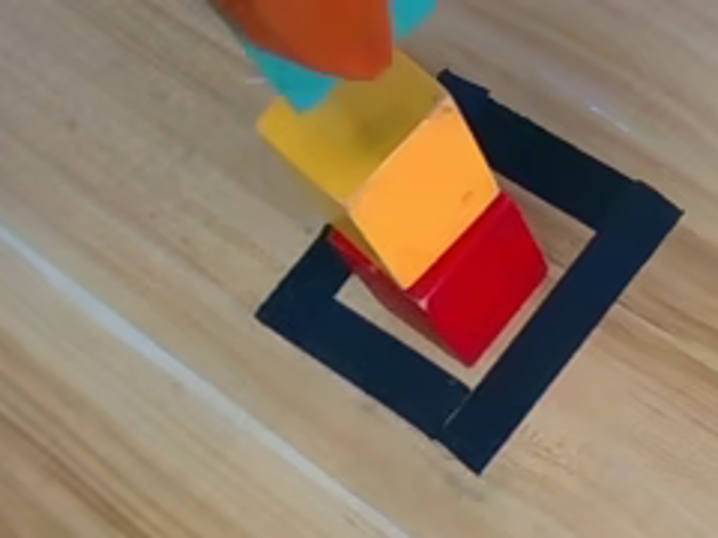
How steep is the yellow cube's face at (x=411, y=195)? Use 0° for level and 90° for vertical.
89 deg
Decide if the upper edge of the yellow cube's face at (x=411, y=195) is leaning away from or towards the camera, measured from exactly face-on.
towards the camera
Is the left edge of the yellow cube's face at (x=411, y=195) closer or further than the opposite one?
closer
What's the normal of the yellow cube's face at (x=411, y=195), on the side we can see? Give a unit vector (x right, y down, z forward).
(0.57, 0.50, -0.65)
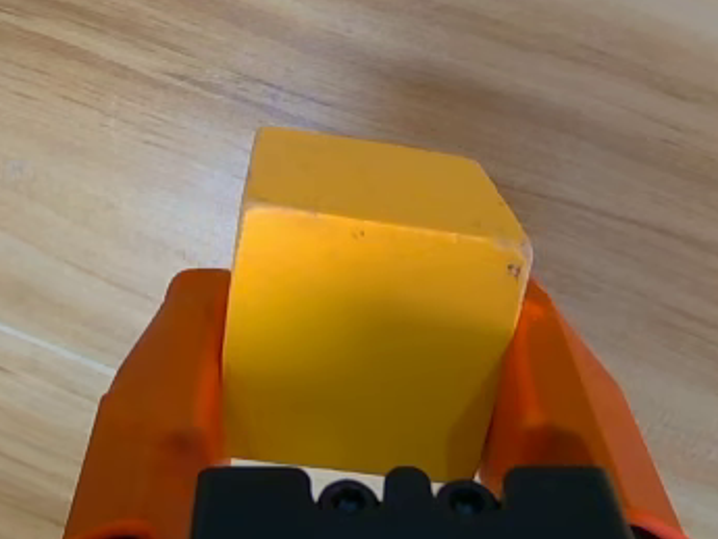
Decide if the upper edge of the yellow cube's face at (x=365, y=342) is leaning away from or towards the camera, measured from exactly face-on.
towards the camera
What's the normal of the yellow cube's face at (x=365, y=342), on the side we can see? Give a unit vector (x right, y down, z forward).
(0.03, 0.39, -0.92)
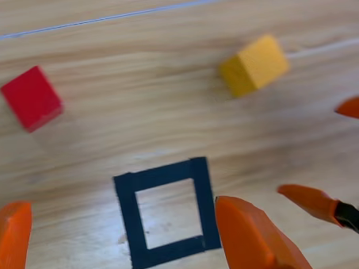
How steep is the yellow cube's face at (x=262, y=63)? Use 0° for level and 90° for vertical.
0 deg
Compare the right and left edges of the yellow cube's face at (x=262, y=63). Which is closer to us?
the left edge
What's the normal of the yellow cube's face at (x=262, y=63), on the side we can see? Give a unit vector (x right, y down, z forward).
(0.34, -0.10, -0.93)
